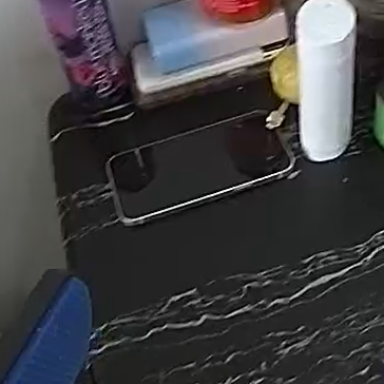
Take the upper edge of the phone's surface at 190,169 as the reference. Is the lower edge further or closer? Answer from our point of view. closer
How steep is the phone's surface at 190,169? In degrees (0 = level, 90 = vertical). 1°
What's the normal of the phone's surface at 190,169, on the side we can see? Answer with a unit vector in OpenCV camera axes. x=-0.16, y=-0.58, z=-0.80
